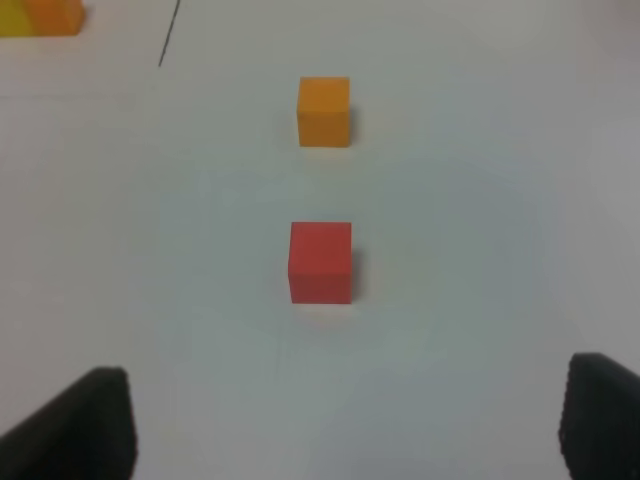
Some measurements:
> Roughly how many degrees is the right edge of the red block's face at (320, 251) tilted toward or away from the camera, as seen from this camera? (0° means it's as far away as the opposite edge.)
toward by 2 deg
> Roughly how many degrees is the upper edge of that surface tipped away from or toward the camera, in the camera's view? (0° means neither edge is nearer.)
away by 34 deg
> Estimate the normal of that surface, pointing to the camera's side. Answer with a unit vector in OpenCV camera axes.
x=-0.02, y=-0.57, z=-0.82
